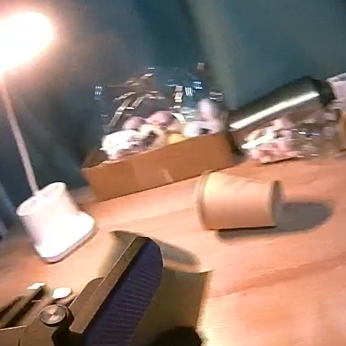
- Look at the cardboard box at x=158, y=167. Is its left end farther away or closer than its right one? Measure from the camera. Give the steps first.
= Ends: left x=85, y=188; right x=232, y=146
Axis, right to left (right, down, forward): x=-0.92, y=0.25, z=0.28
Result: Farther away.
